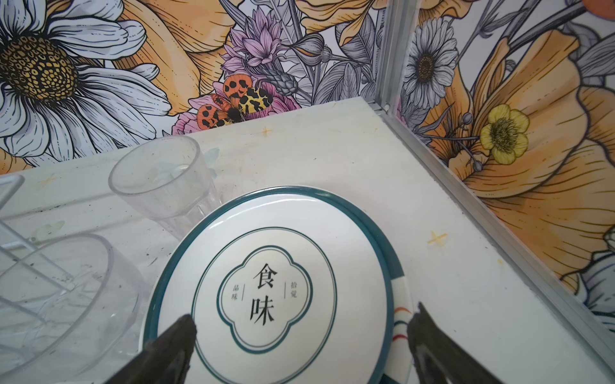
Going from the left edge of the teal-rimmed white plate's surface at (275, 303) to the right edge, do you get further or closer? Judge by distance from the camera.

closer

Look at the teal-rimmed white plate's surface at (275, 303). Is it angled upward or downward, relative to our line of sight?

upward

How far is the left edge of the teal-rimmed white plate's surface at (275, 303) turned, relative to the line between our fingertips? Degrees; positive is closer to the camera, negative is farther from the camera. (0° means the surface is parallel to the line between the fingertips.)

-8

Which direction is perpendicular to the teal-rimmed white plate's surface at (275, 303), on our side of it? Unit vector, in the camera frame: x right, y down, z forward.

[-0.11, -0.66, -0.74]

